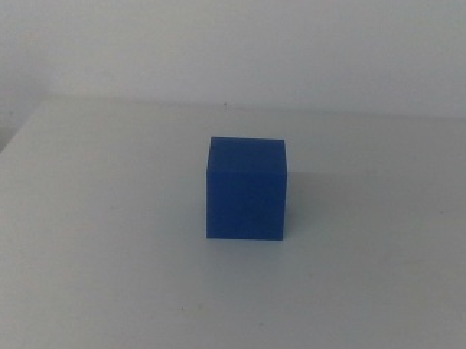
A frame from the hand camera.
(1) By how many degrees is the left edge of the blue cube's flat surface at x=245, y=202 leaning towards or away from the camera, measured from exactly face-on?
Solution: 2° away from the camera
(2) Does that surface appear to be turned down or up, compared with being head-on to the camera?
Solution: down
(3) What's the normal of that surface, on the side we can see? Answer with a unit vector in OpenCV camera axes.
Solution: x=-0.04, y=0.54, z=-0.84
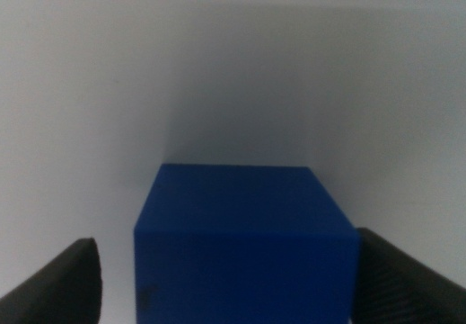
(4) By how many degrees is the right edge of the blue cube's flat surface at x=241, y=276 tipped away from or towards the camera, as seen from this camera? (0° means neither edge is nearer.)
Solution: 5° away from the camera
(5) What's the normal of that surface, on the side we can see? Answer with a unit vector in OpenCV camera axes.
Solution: x=0.06, y=0.18, z=-0.98
